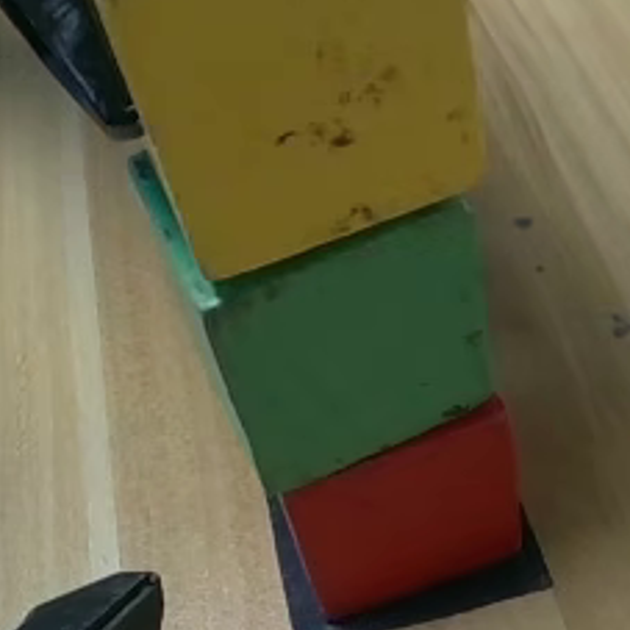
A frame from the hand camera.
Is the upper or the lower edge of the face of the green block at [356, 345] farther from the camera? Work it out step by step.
Normal (right, down, forward): (0.31, 0.54, -0.78)
Result: lower
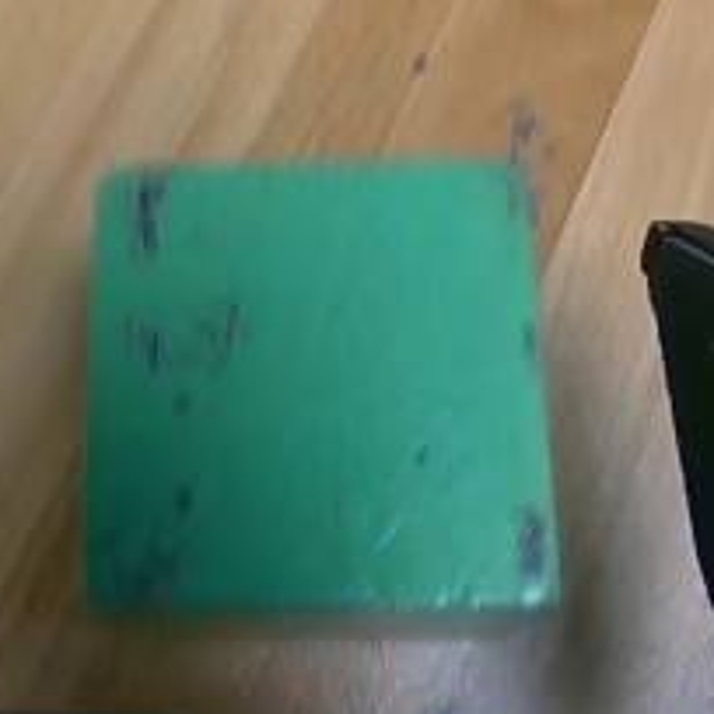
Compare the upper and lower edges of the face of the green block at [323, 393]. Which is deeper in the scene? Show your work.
Normal (right, down, forward): (0.03, -0.26, -0.96)
Result: upper
